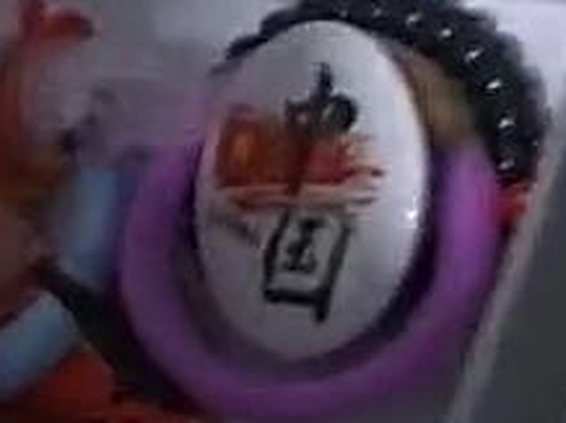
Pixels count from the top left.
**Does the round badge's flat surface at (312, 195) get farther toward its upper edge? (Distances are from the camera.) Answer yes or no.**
Yes

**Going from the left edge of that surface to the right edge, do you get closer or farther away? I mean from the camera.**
Closer

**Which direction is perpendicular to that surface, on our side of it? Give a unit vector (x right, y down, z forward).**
(-0.71, -0.10, -0.70)

